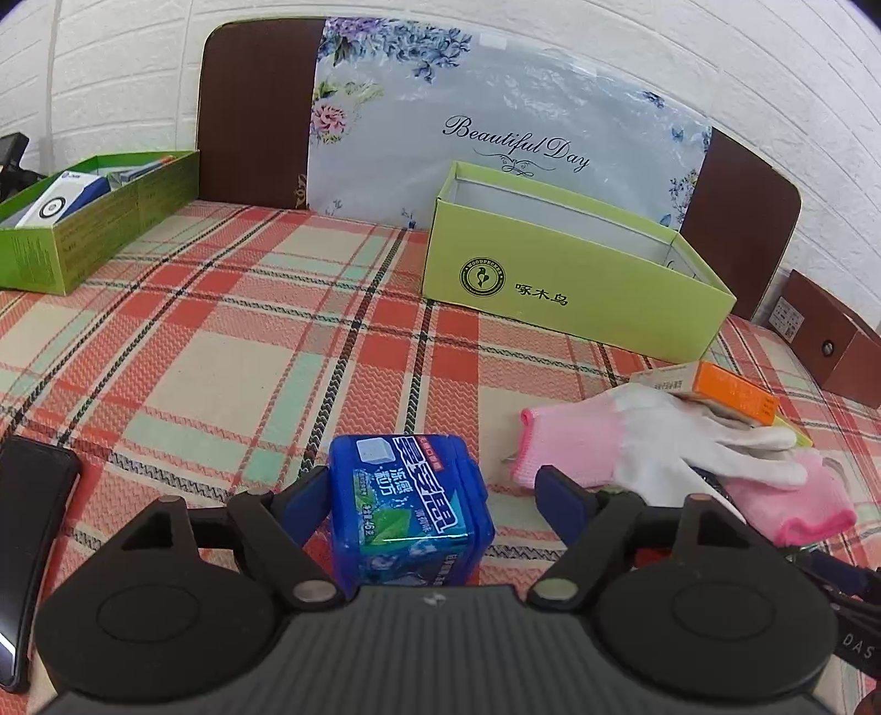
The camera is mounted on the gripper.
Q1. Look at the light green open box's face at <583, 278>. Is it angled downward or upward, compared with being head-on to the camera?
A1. downward

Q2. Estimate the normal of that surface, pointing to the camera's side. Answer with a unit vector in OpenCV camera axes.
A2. (-0.12, 0.64, -0.76)

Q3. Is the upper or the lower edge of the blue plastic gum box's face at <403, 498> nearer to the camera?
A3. the lower edge

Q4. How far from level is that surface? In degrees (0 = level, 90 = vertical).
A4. 2 deg

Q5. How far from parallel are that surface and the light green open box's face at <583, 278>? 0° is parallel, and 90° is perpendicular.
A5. 86 deg

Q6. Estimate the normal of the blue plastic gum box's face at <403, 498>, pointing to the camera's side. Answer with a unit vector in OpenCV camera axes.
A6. (0.17, -0.78, -0.60)

